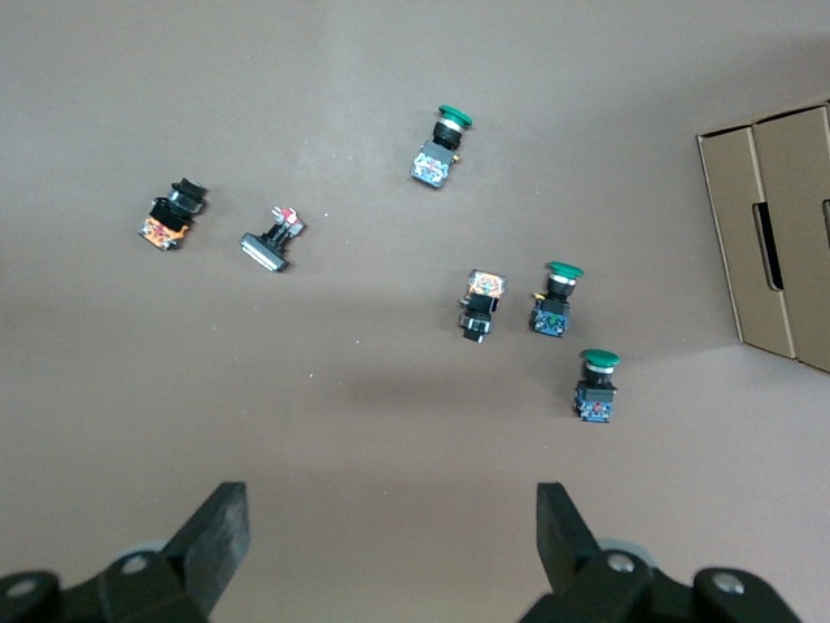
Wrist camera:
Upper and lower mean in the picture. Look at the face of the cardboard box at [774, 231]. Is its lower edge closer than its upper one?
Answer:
no
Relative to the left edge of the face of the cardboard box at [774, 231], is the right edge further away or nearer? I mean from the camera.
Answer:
nearer
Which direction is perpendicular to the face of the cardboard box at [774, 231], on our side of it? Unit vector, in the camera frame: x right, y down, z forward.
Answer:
(-0.95, 0.31, 0.04)
